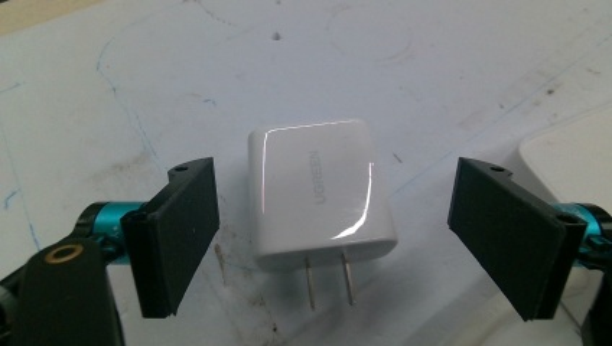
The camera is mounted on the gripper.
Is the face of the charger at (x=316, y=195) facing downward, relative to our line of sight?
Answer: No.
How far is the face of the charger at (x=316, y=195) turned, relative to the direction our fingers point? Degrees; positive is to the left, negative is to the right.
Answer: 1
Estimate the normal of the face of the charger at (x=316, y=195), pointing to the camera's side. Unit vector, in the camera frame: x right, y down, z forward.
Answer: (-0.01, -0.47, -0.88)
